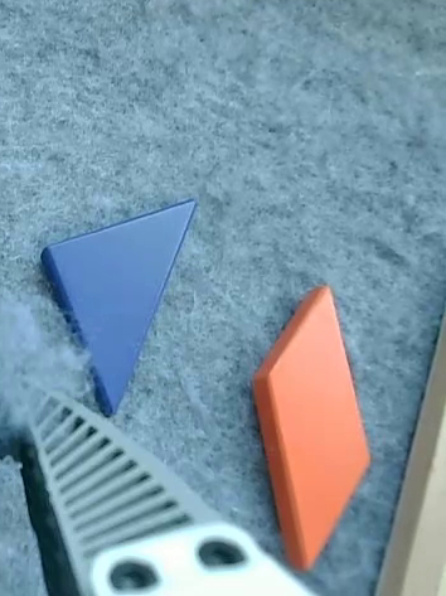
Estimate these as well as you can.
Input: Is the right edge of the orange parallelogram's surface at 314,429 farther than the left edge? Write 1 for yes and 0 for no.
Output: 1
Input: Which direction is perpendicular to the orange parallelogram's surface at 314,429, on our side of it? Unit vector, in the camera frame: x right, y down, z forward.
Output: [0.45, -0.22, -0.87]
